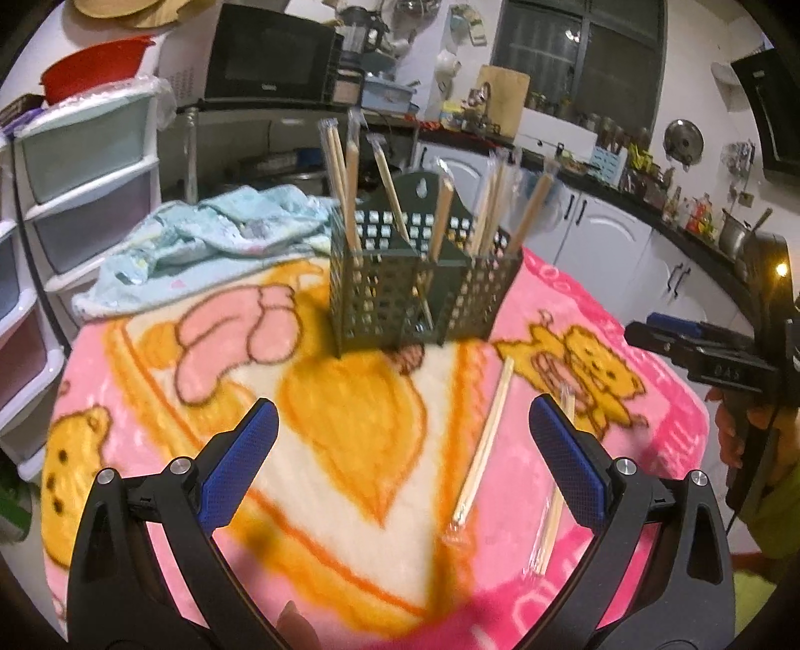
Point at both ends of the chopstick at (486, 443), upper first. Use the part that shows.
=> (510, 357) and (454, 526)
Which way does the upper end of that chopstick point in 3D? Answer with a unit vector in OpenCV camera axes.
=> [0.43, -0.48, 0.77]
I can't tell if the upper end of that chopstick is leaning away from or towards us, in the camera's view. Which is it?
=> Away
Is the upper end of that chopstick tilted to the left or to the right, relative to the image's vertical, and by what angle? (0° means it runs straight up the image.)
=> Right by 18 degrees
